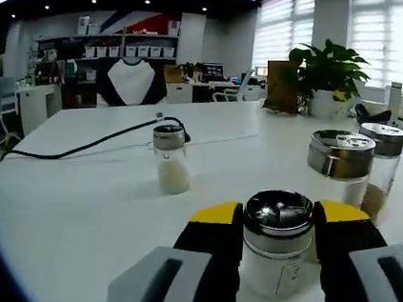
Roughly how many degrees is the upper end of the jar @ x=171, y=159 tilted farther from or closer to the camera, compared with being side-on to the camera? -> 24° closer
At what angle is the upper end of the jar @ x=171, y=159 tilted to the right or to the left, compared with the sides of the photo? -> 6° left
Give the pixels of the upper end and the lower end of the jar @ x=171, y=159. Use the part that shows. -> x=168, y=125 and x=176, y=193
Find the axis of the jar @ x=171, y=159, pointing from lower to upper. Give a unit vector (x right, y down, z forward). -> x=-0.03, y=-0.93, z=-0.37
